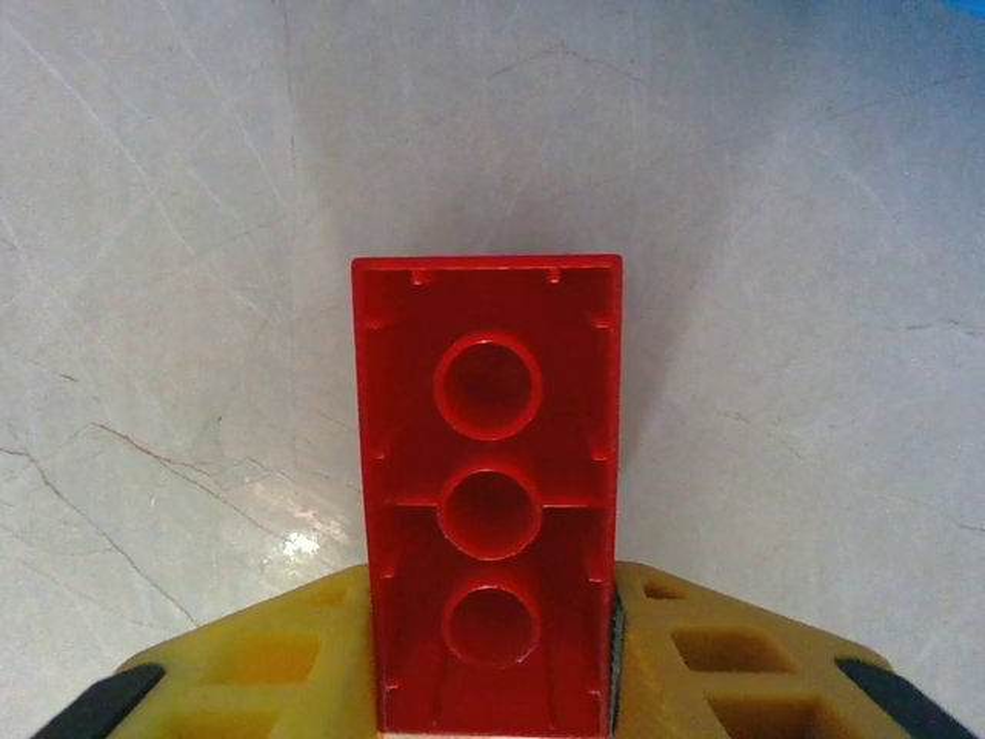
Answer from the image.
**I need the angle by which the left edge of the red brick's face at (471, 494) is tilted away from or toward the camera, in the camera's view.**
Away by 6°

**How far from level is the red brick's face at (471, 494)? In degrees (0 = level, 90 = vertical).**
5°

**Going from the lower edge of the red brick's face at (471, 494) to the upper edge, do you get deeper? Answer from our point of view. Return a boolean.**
False

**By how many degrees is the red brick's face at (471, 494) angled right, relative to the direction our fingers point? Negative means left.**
-4

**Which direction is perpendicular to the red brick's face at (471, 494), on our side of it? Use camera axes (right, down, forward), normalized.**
(-0.07, 0.09, -0.99)

